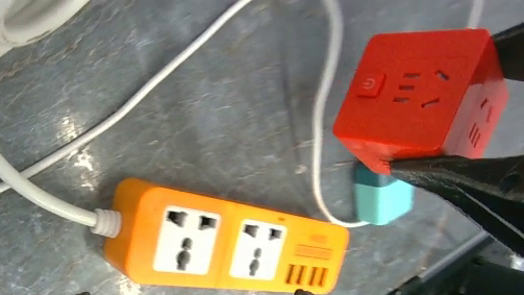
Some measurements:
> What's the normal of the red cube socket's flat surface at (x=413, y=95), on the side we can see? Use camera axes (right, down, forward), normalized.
[-0.53, -0.37, -0.76]
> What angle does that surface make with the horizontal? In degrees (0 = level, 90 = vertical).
78°
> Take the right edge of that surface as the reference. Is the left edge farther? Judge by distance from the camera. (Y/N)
Y
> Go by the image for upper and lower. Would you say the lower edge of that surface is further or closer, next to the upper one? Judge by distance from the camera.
Closer
